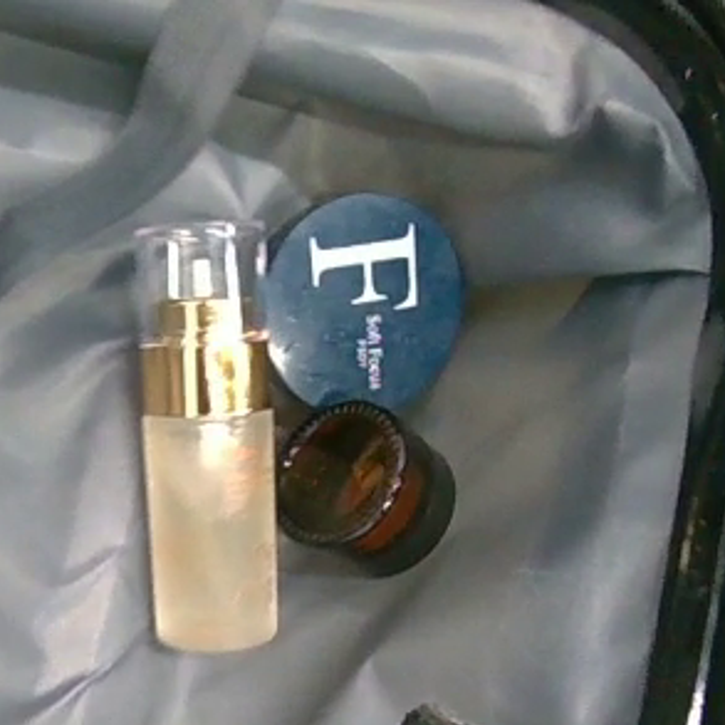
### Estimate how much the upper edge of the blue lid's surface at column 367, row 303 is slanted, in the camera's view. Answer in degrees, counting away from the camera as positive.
0

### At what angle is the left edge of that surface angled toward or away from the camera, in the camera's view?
toward by 23 deg

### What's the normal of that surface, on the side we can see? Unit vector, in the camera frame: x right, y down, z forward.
x=0.39, y=0.06, z=-0.92

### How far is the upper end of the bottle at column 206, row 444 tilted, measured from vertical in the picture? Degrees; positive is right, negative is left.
-3

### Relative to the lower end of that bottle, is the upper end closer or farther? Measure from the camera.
closer

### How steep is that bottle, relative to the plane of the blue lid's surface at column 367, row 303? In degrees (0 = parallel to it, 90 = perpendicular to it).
1 deg

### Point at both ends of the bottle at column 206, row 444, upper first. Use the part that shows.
column 195, row 223 and column 215, row 651

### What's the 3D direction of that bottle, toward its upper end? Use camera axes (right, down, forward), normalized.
x=-0.02, y=-1.00, z=-0.08

